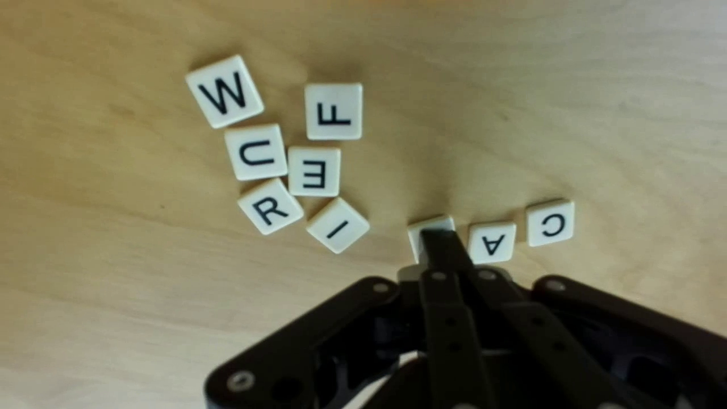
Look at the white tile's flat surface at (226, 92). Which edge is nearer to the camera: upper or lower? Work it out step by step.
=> Normal (right, down, forward): x=0.10, y=0.50, z=-0.86
Result: The upper edge.
